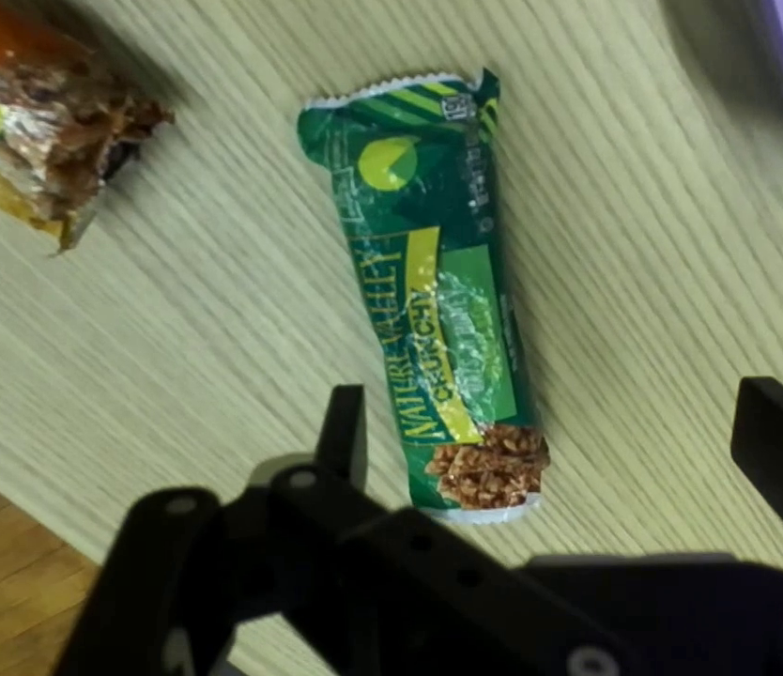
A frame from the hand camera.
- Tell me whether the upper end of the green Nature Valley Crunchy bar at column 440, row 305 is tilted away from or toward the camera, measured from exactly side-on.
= Toward the camera
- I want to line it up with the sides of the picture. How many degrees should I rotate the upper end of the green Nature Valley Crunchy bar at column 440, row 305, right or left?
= Turn it right by 12 degrees
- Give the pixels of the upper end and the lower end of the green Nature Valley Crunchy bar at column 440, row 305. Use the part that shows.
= column 394, row 80 and column 484, row 522
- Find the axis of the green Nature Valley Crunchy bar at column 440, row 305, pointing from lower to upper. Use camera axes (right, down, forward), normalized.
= [-0.22, -0.90, -0.37]
